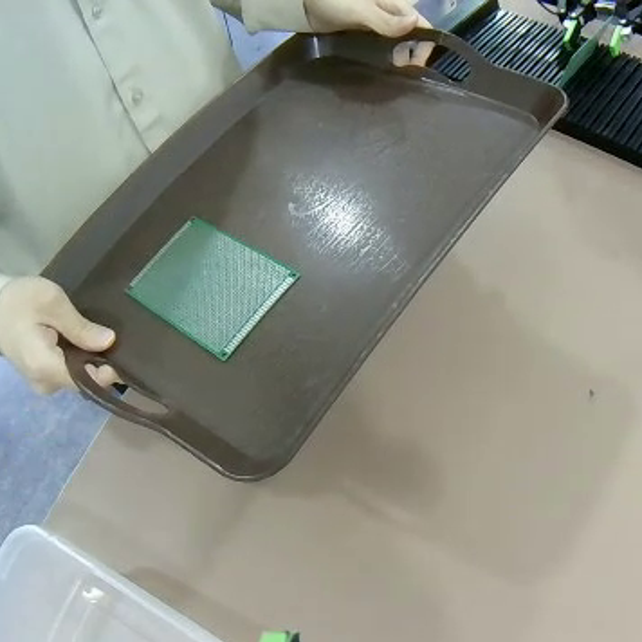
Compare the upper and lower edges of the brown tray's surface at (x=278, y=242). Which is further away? The upper edge
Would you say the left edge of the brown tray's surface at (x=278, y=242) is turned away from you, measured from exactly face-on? Yep
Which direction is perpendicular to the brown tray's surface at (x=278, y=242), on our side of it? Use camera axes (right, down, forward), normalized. (-0.24, -0.53, -0.82)
